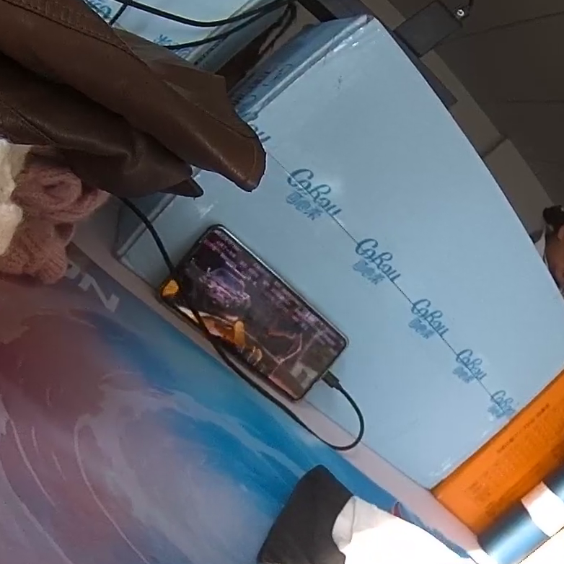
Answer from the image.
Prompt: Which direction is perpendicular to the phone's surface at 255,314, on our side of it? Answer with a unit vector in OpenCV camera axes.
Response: x=0.33, y=0.16, z=-0.93

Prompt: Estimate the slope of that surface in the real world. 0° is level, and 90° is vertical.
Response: 79 degrees.

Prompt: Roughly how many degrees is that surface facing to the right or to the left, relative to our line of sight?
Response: To the right by 17 degrees.

